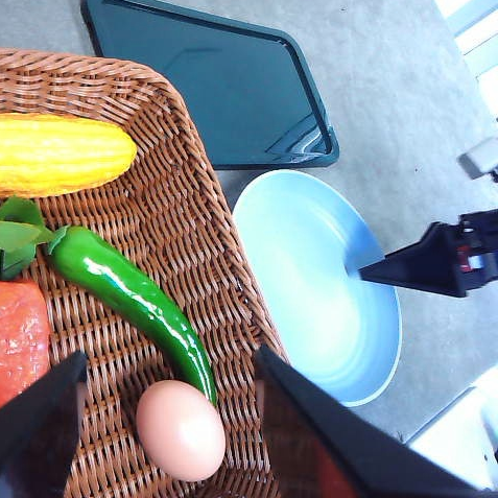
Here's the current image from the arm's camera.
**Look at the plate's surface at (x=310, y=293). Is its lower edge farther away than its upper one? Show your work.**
Normal (right, down, forward): x=0.63, y=-0.33, z=-0.70
Result: Nope

